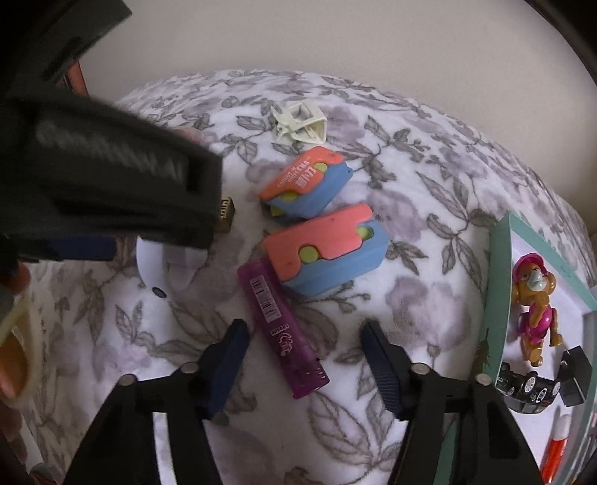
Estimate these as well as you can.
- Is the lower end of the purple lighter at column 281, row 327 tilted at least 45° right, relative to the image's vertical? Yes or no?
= No
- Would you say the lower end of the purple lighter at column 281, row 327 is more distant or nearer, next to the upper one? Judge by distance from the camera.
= Nearer
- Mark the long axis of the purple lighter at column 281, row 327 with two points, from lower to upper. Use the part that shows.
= column 315, row 390 and column 249, row 261
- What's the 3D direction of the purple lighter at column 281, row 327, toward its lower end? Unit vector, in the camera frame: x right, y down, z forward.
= (0.46, 0.75, -0.47)
